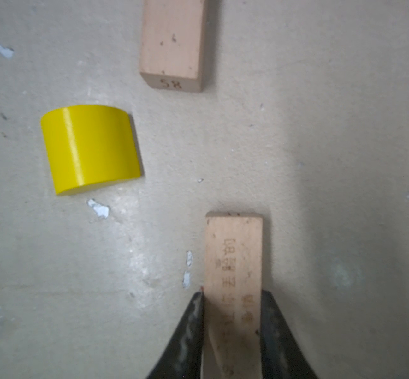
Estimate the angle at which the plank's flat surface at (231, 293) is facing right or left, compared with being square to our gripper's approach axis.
0°.
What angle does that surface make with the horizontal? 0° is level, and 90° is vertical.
3°.
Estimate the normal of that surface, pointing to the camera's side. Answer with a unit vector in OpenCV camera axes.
[-0.11, -0.02, -0.99]
